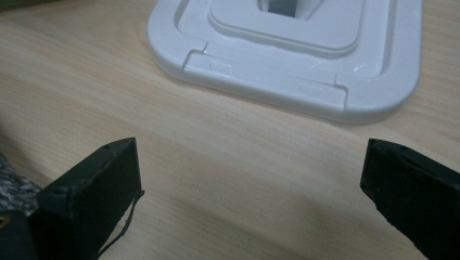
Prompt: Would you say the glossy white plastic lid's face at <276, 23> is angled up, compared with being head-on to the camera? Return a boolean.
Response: True

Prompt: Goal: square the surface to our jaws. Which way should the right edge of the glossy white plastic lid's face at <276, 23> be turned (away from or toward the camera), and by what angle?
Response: 0 degrees

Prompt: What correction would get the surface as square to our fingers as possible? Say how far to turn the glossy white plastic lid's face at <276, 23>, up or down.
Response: Turn it 43 degrees down

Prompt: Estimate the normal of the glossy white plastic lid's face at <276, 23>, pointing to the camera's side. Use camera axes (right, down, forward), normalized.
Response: x=0.02, y=-0.43, z=-0.90

